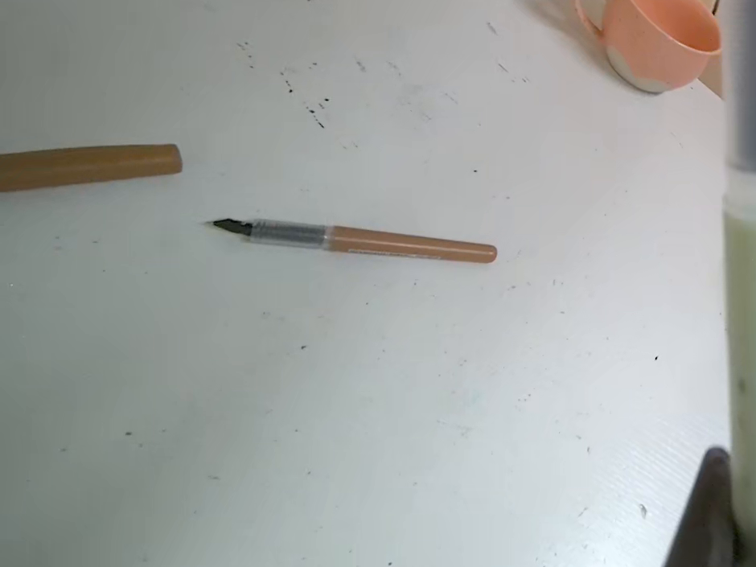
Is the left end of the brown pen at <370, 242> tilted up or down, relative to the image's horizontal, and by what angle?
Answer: 6° up
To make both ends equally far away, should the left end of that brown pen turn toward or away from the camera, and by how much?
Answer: Turn it 7° away from the camera
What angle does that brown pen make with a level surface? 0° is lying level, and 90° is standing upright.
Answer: 0°
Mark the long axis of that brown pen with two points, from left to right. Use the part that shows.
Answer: <210, 226> and <496, 255>
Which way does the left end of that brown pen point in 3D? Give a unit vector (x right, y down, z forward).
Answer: x=-0.98, y=-0.13, z=-0.14
